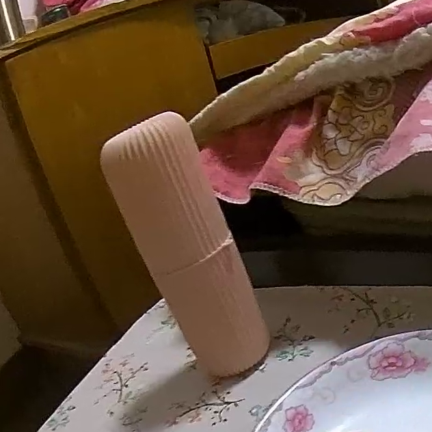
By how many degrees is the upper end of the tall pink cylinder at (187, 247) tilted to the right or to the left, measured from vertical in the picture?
Left by 26 degrees
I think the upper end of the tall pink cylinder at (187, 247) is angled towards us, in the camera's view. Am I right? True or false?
True
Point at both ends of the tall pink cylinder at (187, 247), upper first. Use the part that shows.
(132, 127) and (248, 368)
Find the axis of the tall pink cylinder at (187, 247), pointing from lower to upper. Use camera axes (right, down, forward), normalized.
x=-0.40, y=-0.87, z=-0.28
